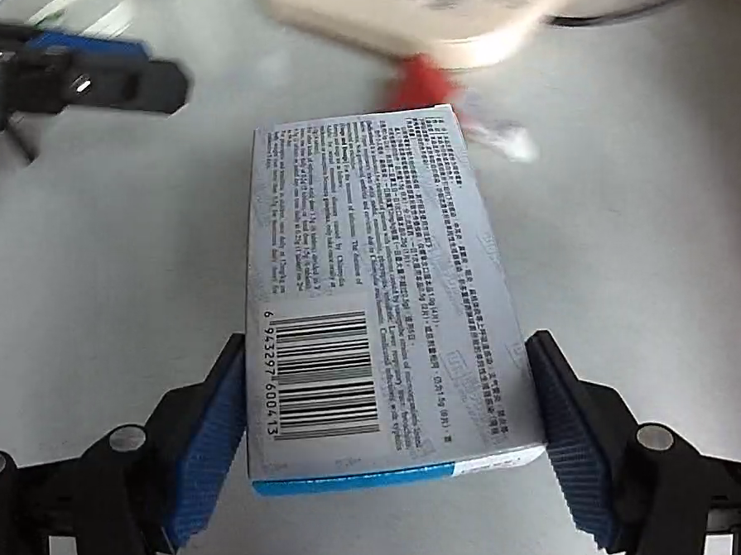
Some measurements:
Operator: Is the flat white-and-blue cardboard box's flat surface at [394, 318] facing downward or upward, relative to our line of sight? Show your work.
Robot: Normal (right, down, forward): x=-0.05, y=-0.46, z=-0.89
Result: Up
